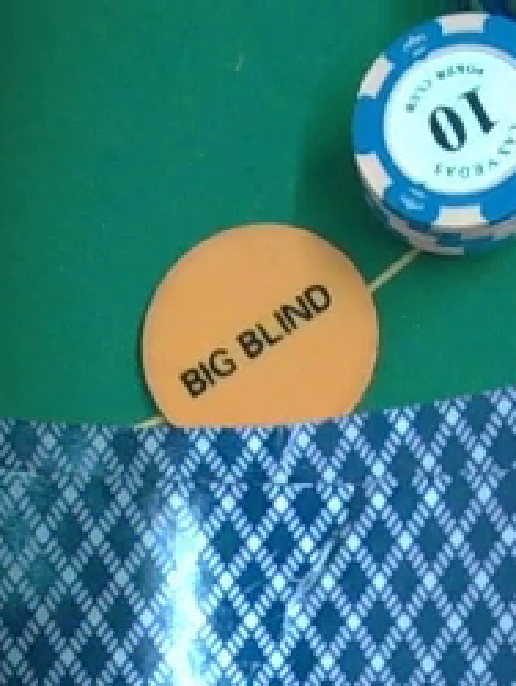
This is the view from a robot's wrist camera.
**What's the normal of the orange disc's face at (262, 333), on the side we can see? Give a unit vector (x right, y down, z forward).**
[-0.14, -0.30, -0.94]

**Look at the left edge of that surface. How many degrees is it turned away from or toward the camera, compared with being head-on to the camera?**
8° away.

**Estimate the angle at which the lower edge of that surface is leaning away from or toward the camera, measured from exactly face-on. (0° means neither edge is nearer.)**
18° toward.

